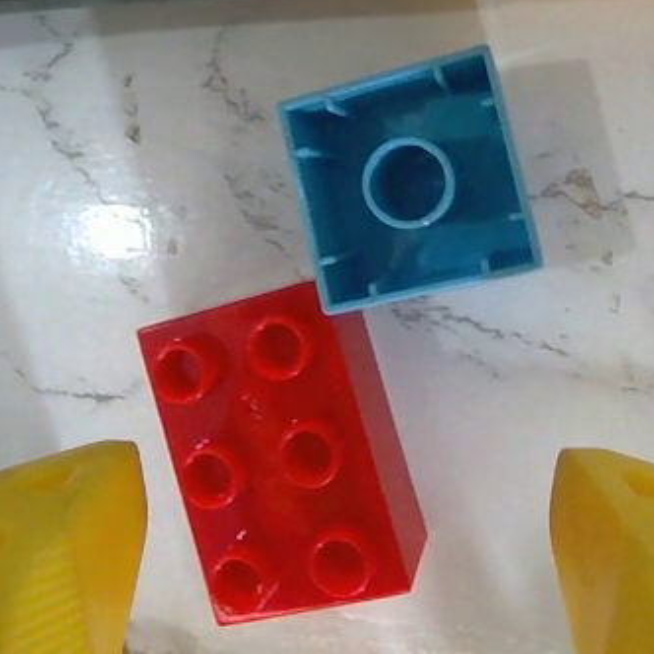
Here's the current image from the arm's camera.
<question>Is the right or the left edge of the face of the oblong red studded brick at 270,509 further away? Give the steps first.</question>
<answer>Normal (right, down, forward): [-0.24, 0.14, -0.96]
Result: left</answer>
